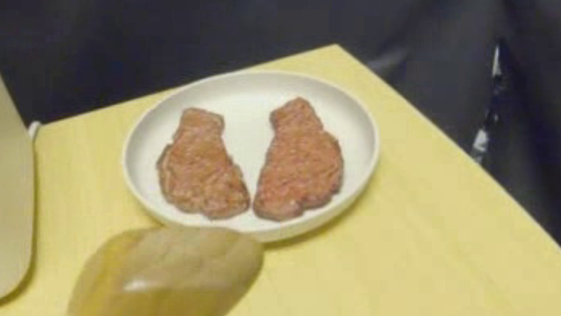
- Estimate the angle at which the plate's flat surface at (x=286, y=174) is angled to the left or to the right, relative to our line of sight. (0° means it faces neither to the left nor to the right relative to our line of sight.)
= to the left by 7°
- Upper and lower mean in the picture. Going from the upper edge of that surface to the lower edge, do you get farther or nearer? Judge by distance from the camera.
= nearer
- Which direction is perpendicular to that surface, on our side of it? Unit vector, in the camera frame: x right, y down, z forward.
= [-0.11, -0.70, -0.70]
